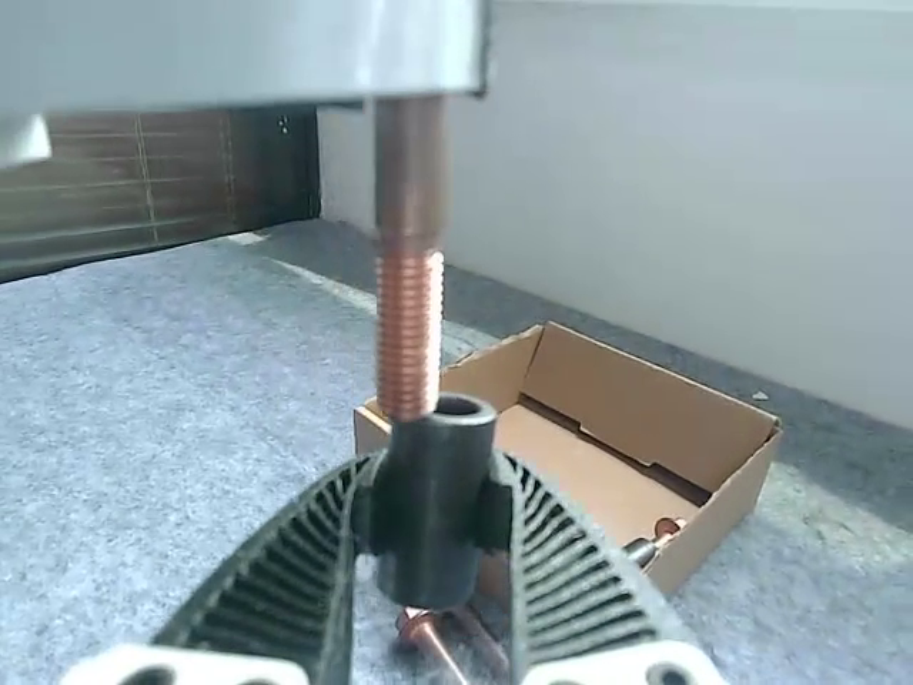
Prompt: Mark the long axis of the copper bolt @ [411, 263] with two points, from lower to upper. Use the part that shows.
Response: [409, 420] and [413, 95]

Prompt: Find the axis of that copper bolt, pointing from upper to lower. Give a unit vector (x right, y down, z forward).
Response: x=-0.02, y=0.98, z=0.18

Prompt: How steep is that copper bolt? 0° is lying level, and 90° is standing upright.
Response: 74 degrees

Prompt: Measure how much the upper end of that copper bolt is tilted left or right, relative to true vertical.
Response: 1 degree right

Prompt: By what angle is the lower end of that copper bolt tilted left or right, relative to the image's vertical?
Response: 1 degree left

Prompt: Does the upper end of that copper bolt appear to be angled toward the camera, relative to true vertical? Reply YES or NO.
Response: NO

